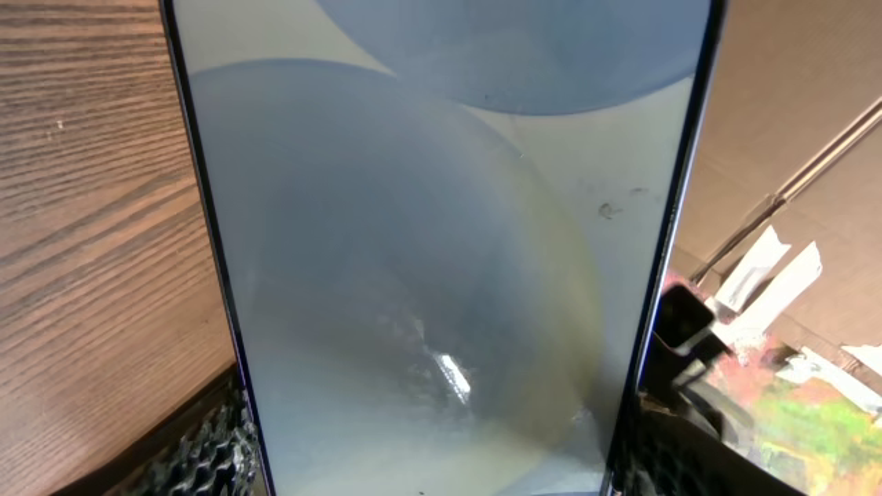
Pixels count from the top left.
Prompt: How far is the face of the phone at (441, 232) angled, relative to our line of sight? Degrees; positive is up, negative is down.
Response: -22

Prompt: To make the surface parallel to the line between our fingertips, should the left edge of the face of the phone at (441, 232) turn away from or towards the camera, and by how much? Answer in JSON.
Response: {"turn": "towards", "degrees": 2}

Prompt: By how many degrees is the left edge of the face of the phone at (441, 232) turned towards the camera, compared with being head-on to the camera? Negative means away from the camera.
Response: -2

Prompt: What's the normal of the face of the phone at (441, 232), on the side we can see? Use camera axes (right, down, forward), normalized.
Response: x=-0.03, y=0.41, z=-0.91

